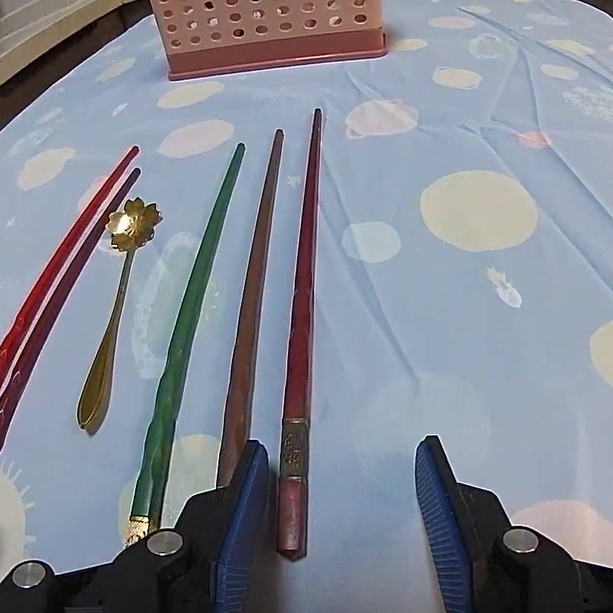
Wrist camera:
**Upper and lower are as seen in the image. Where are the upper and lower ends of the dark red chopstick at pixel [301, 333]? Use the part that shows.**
[319, 108] and [290, 559]

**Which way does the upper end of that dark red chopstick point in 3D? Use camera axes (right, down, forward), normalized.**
[0.05, -0.76, 0.65]

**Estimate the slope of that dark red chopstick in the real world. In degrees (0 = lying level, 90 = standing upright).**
0 degrees.

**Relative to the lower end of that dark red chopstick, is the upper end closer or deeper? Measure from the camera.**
Deeper.

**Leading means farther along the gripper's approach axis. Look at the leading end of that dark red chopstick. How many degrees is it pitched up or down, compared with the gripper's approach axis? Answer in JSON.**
{"direction": "up", "degrees": 39}

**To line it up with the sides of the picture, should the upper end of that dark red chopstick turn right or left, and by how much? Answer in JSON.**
{"turn": "left", "degrees": 4}

